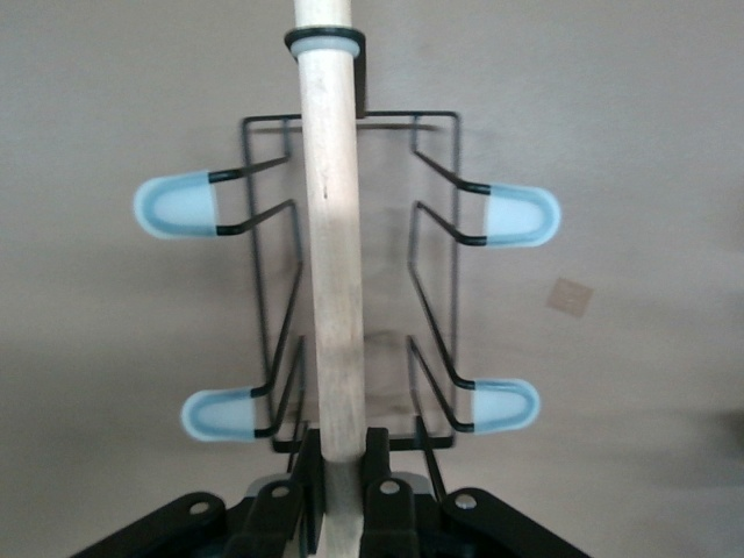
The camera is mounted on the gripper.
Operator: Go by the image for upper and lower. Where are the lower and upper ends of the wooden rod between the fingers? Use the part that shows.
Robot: (345, 557) and (329, 49)
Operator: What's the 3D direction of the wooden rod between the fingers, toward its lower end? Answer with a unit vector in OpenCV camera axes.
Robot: x=0.02, y=0.99, z=0.16
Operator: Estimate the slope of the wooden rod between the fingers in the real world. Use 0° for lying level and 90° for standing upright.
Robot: 1°
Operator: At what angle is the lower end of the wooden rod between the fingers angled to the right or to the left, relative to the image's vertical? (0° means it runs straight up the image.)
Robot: 2° to the right
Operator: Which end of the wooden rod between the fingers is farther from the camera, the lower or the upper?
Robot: the lower end
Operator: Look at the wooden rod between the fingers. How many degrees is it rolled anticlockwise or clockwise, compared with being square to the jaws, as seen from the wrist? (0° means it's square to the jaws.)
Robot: 0°
